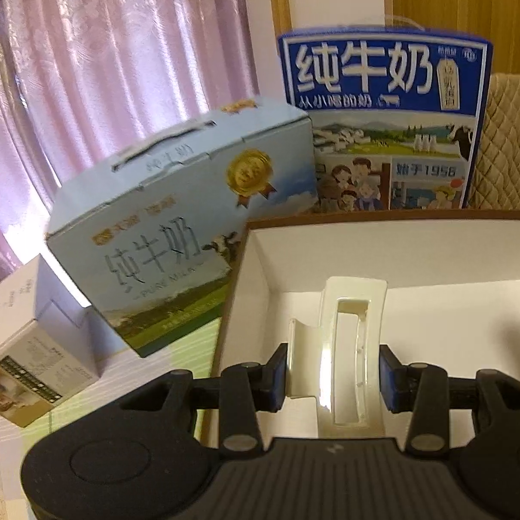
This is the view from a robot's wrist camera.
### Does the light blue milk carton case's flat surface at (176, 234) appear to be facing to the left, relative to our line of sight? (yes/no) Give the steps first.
Normal (right, down, forward): (0.42, 0.57, -0.70)
Result: no

